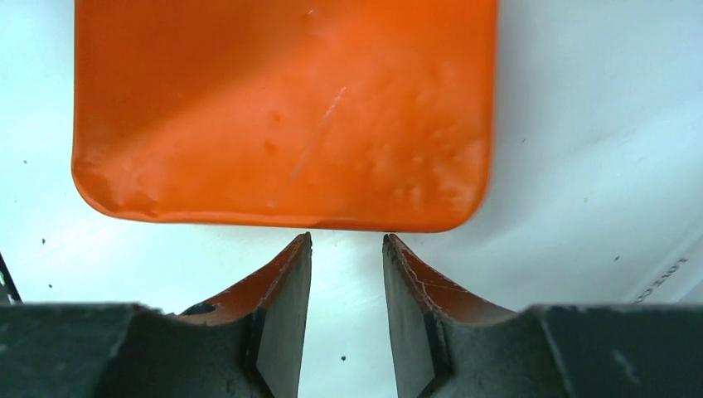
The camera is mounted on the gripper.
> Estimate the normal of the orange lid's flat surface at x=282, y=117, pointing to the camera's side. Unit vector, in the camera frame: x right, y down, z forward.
(-0.07, -0.01, -1.00)
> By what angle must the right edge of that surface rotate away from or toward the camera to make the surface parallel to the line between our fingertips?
turn it away from the camera by 4 degrees
